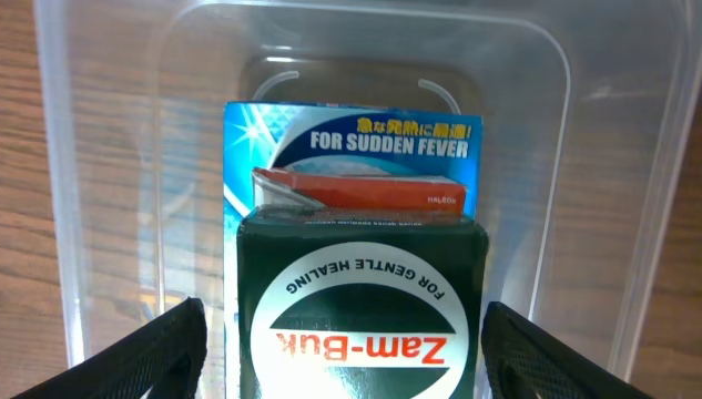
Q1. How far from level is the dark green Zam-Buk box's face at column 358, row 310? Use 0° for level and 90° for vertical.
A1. 8 deg

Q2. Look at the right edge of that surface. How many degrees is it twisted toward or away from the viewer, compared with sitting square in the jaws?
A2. away from the viewer by 2 deg

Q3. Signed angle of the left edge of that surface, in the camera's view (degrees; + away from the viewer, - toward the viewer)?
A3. -4

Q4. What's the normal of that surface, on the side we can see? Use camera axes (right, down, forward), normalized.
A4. x=0.05, y=0.06, z=-1.00

